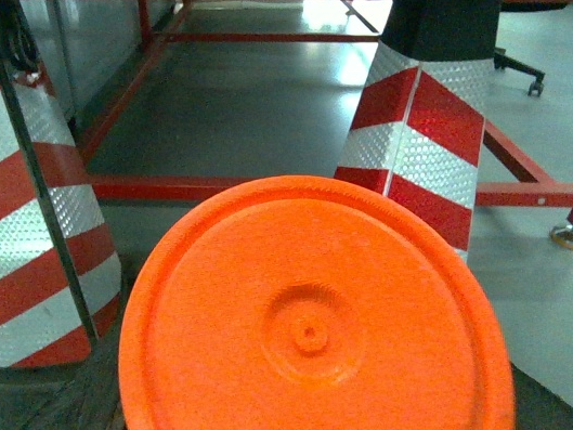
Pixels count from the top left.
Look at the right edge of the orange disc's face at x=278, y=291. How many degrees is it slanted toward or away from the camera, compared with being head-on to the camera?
away by 7 degrees
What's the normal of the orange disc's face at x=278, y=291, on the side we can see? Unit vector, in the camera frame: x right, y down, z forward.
(0.13, -0.03, -0.99)
